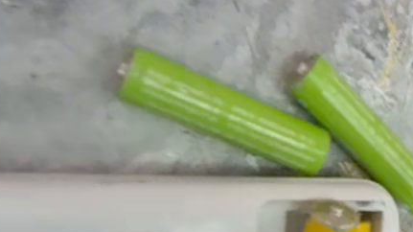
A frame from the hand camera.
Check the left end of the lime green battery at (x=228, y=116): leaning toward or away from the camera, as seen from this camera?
toward the camera
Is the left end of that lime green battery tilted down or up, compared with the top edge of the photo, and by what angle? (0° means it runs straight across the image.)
23 deg up
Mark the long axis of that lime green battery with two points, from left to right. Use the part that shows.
(x=120, y=69) and (x=327, y=158)
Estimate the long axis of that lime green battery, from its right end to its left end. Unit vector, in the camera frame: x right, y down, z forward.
[-0.91, -0.37, -0.15]
